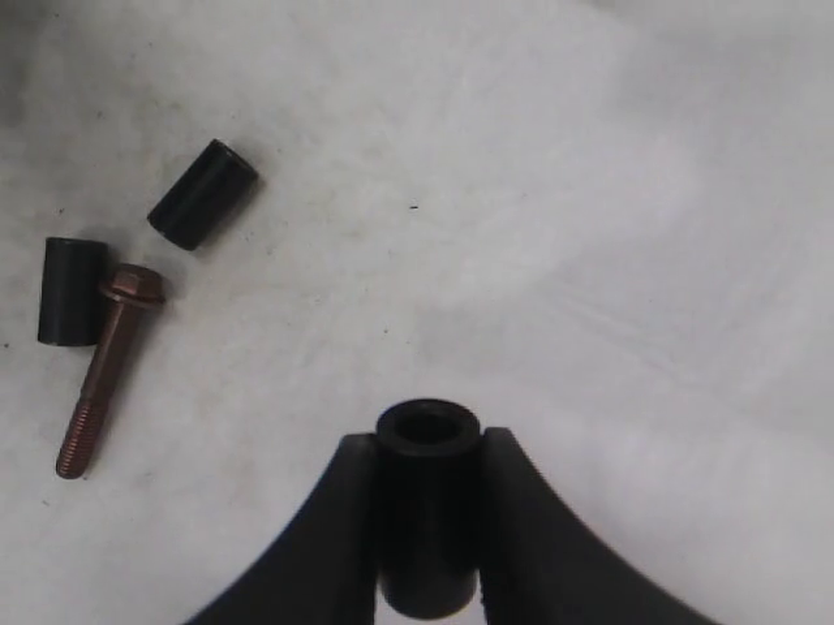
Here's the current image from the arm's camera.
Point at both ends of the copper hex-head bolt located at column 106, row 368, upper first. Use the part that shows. column 142, row 267 and column 67, row 479
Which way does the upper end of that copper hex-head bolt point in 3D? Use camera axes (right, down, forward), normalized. x=0.39, y=-0.90, z=-0.21
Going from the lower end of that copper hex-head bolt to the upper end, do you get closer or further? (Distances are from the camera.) closer
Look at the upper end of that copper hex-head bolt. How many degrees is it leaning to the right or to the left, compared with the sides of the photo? 19 deg right
